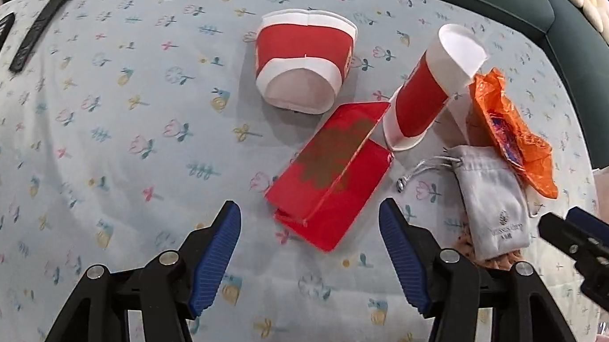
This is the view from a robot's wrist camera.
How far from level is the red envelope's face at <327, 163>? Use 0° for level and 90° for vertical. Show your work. Normal (right, down, forward): [-0.55, -0.61, -0.57]
Up: [0.13, -0.31, -0.94]
Result: 49°
